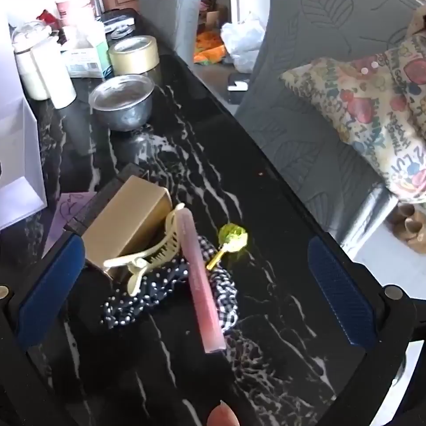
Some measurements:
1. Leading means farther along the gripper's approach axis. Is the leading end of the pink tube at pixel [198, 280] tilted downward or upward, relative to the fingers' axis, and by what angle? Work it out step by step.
Ends: upper [182, 208]; lower [216, 352]
Axis, lower to upper (right, down, forward): (-0.24, -0.78, 0.58)
Fingers: (-0.06, -0.46, 0.89)
Result: 25 degrees upward.
